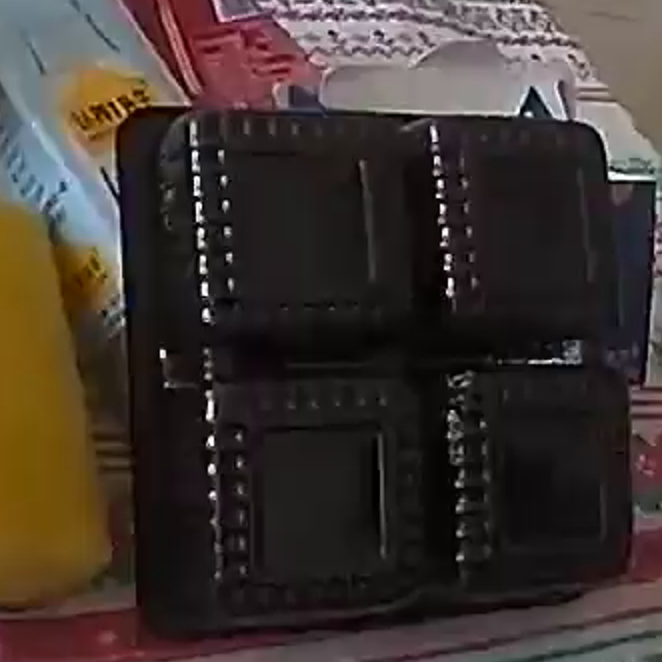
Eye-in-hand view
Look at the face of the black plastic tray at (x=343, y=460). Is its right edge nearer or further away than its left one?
further away
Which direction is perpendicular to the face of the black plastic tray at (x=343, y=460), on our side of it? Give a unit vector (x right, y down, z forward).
x=0.35, y=-0.10, z=-0.93
